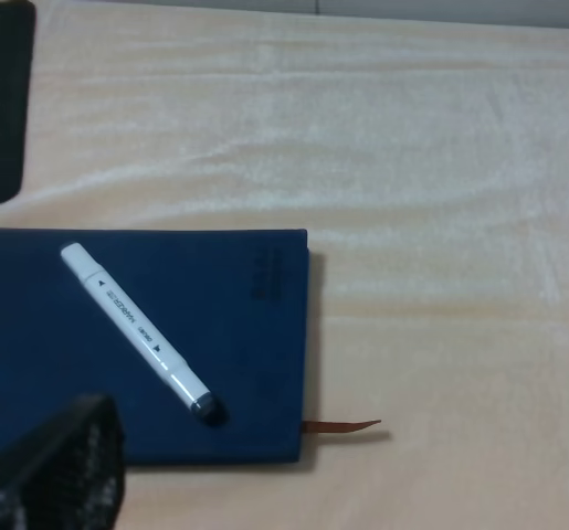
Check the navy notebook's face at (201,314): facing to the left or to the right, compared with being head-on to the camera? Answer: to the left
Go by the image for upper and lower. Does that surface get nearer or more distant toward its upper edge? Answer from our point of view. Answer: more distant
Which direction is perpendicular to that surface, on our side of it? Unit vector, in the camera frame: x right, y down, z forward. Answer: x=-0.09, y=-0.59, z=-0.80
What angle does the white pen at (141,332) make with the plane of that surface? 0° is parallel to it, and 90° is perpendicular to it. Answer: 0°
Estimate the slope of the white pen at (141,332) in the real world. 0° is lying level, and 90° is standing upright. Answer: 1°
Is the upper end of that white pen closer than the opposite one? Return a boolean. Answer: false
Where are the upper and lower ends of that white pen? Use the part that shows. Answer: (67,245) and (211,415)
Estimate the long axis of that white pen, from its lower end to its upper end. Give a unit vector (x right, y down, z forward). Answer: x=-0.62, y=-0.59, z=0.51
